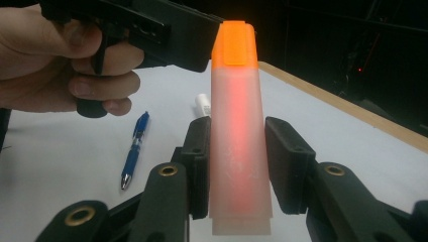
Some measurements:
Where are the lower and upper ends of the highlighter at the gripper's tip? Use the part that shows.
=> (239, 234) and (233, 20)
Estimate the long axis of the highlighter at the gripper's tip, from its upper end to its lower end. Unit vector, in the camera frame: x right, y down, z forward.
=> (-0.01, 0.93, -0.36)
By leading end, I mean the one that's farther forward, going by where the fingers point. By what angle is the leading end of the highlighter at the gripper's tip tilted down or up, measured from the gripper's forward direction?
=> 51 degrees up.
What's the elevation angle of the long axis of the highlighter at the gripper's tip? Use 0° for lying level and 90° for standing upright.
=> 35 degrees.
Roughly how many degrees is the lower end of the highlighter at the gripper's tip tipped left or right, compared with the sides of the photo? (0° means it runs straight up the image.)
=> 2 degrees right.
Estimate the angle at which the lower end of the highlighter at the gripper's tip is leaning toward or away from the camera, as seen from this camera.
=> 25 degrees toward.
